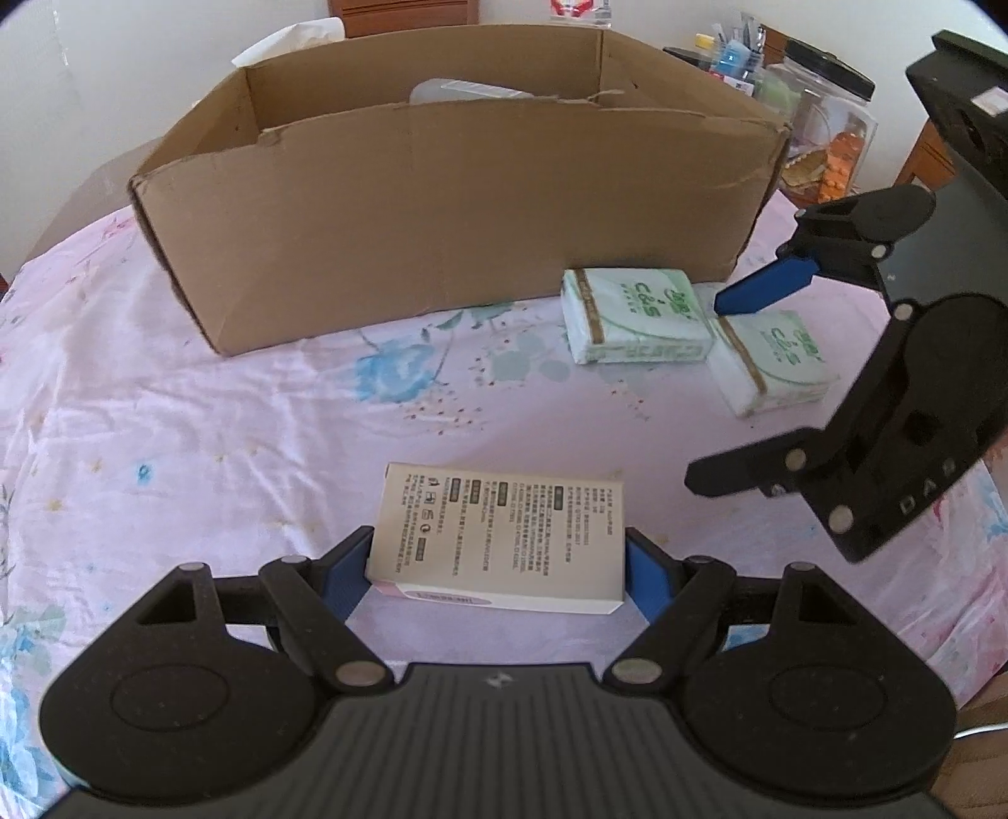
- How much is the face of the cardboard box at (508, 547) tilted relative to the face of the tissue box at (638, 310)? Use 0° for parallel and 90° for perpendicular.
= 4 degrees
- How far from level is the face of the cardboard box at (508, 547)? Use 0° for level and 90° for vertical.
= 2 degrees
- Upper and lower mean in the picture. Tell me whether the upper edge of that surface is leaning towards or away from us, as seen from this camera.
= away
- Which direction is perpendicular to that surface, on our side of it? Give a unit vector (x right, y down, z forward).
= [0.00, -0.56, -0.83]
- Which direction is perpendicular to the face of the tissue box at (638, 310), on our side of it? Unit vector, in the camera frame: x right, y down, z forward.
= [0.04, -0.51, -0.86]
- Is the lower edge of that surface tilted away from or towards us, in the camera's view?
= towards
